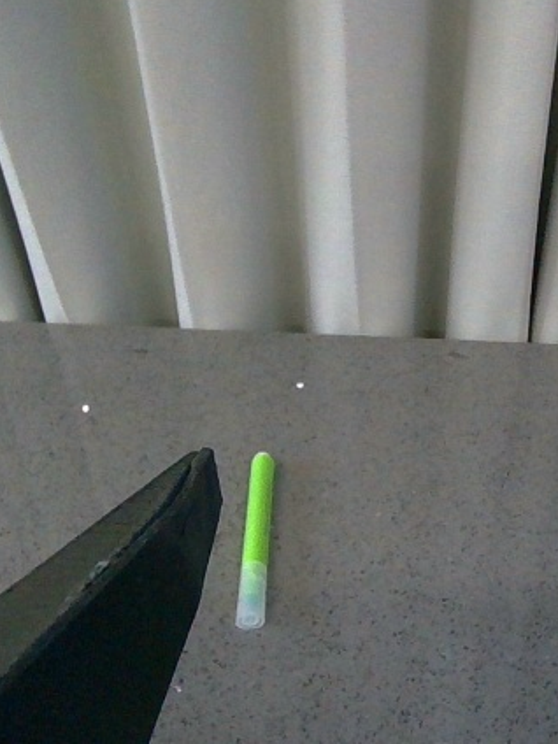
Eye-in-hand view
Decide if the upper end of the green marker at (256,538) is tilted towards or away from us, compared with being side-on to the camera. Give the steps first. Ends: upper (263,453); lower (250,629)
Axis, lower to upper (right, down, forward): x=0.03, y=-0.59, z=0.80
Result: away from us
